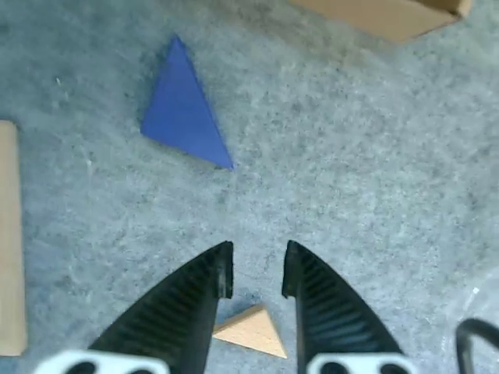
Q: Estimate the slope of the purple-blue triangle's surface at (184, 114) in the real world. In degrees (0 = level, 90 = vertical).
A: 2°
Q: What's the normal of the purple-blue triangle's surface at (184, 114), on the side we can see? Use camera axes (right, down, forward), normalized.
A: x=0.11, y=0.19, z=-0.98
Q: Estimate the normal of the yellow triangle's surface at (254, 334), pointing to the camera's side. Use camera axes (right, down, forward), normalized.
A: x=0.10, y=0.18, z=-0.98
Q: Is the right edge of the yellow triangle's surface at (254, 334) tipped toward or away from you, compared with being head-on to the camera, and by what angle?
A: away from me by 8°
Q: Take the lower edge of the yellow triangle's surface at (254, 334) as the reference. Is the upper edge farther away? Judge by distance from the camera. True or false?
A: false
